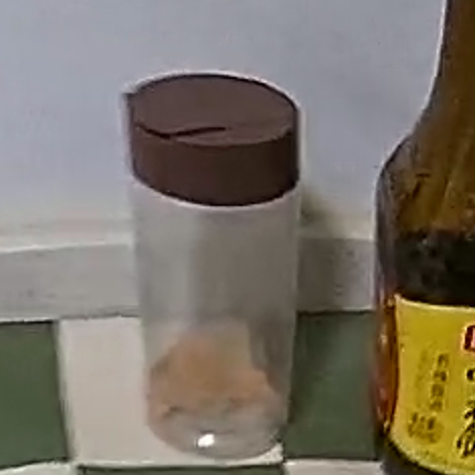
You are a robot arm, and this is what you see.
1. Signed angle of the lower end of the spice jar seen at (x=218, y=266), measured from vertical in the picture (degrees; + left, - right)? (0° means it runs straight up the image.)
-1
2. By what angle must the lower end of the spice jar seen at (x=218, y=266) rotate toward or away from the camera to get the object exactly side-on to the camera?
turn it toward the camera by 34 degrees
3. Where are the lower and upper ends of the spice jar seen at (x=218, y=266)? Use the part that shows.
(x=217, y=462) and (x=209, y=71)
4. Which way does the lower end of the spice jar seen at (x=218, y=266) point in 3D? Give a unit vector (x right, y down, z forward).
[-0.03, 0.85, 0.52]
